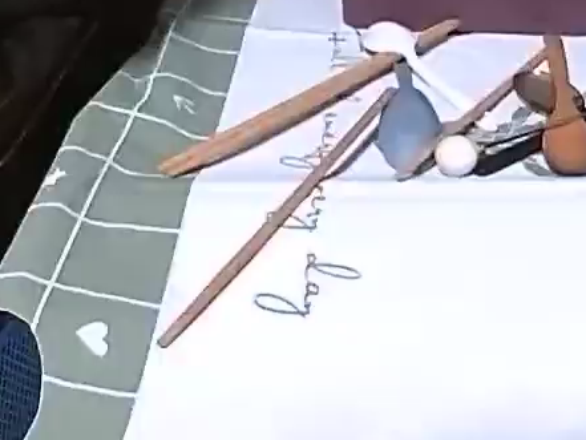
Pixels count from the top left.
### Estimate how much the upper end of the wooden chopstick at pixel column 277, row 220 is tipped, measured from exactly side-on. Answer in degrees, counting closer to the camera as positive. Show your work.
Ends: upper column 394, row 94; lower column 159, row 345
Axis, lower to upper (right, down, forward): (0.54, -0.59, 0.60)
Result: -38

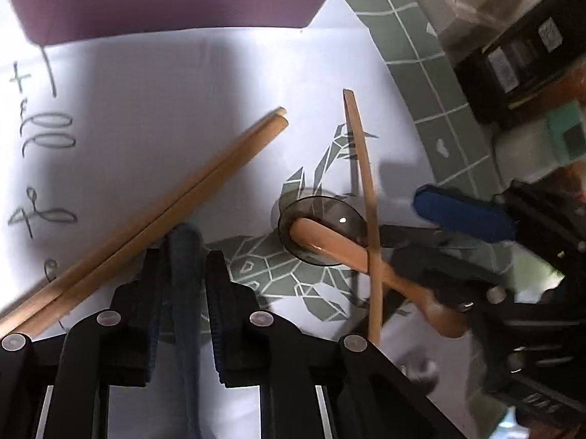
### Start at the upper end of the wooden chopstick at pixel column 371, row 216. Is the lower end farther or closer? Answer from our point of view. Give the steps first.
Ends: lower column 375, row 346; upper column 346, row 88
Axis, upper to lower (right, down, forward): (0.04, 0.96, -0.29)
Result: Closer.

